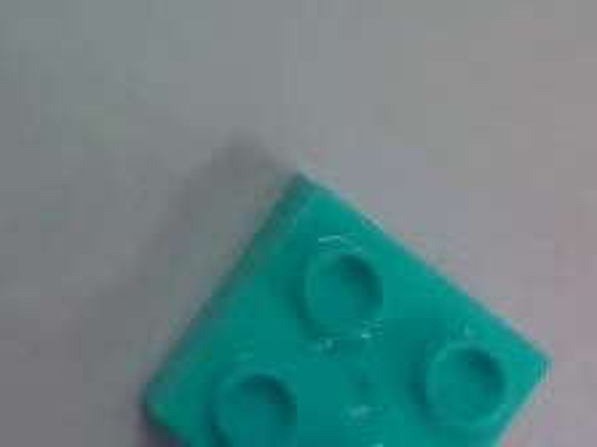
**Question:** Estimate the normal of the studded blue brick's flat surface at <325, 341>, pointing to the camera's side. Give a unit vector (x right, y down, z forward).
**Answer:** (0.10, 0.06, -0.99)

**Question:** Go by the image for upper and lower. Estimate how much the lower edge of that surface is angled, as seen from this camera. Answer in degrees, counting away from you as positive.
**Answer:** 7

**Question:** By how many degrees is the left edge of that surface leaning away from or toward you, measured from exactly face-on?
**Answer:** toward by 7 degrees

